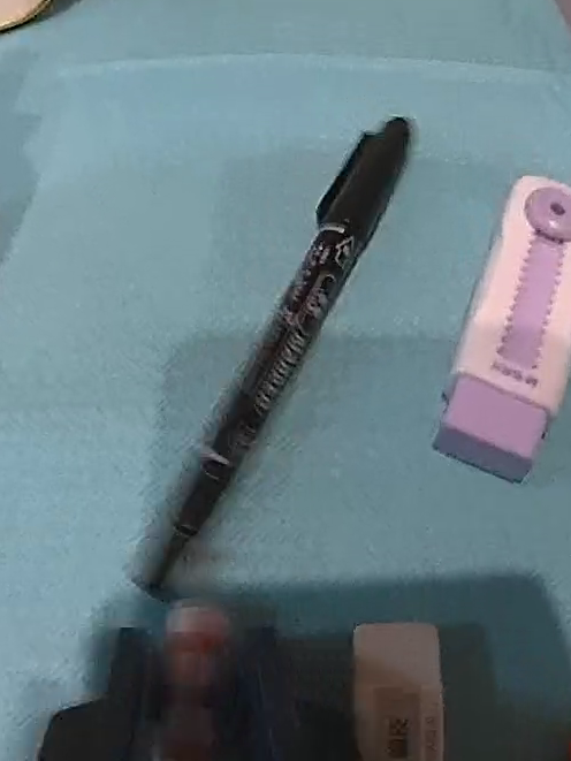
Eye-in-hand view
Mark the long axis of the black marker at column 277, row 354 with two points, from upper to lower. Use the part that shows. column 403, row 118 and column 149, row 591
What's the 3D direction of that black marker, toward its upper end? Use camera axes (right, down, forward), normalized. x=0.42, y=-0.81, z=0.41
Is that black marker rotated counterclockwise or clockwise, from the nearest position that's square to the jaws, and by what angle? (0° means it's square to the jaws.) CW by 32 degrees
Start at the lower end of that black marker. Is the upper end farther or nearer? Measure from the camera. Farther
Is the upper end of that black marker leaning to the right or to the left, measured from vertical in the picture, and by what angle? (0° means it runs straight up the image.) Right by 28 degrees
